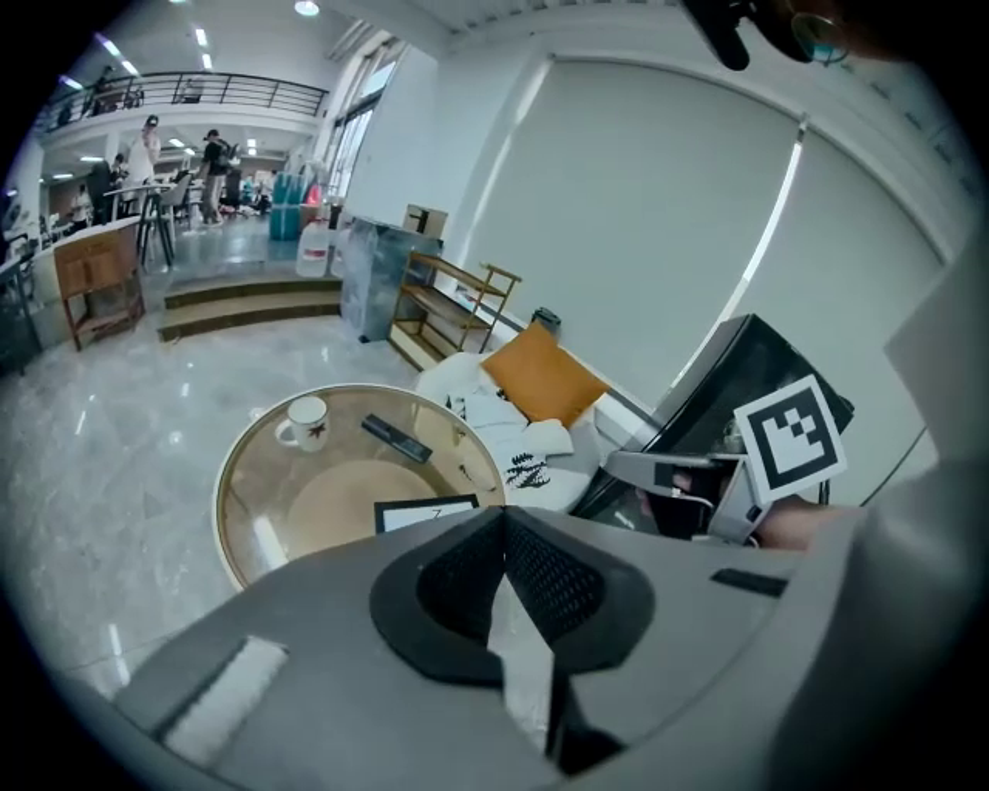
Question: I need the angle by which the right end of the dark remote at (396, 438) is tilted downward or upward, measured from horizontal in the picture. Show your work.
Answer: Ends: right (428, 458); left (365, 417)
Result: 33° downward.

